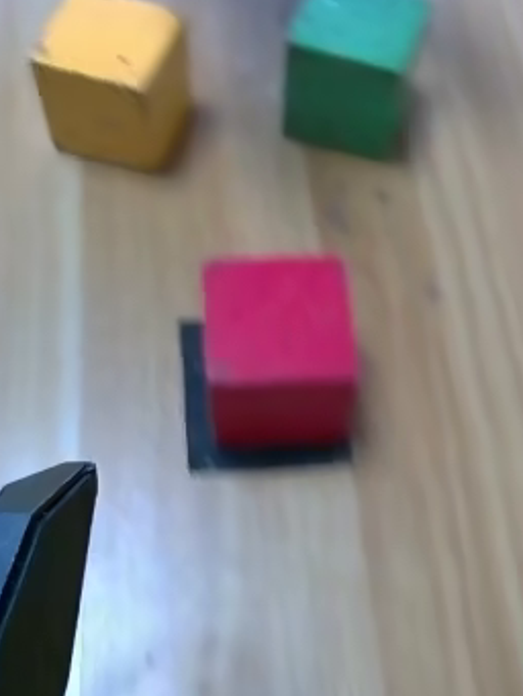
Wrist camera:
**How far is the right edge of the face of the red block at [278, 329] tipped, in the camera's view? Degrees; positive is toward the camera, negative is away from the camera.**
-2

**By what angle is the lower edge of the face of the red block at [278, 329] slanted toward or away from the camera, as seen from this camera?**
33 degrees toward the camera

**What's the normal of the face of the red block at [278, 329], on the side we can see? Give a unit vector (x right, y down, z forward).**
(0.01, -0.53, -0.85)

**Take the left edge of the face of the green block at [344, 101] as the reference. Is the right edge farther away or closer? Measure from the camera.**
closer

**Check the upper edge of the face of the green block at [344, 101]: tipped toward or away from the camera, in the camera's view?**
toward the camera

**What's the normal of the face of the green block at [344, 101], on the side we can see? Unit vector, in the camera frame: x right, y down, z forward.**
(-0.32, 0.80, -0.51)

